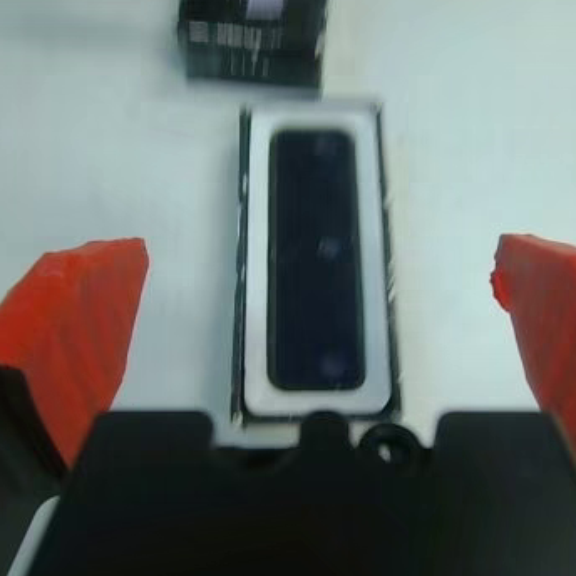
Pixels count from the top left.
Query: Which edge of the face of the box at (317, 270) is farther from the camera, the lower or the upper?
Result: upper
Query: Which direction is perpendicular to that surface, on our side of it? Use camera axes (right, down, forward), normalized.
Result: x=-0.02, y=-0.30, z=-0.95
